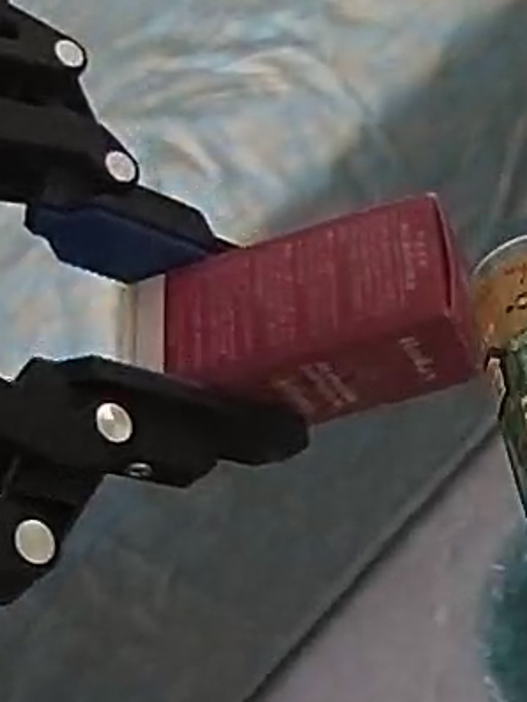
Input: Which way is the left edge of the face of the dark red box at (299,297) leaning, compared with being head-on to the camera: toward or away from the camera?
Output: away
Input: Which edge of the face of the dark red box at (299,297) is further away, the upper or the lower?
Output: upper
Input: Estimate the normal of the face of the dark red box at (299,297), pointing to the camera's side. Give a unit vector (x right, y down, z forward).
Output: [-0.44, -0.42, -0.79]
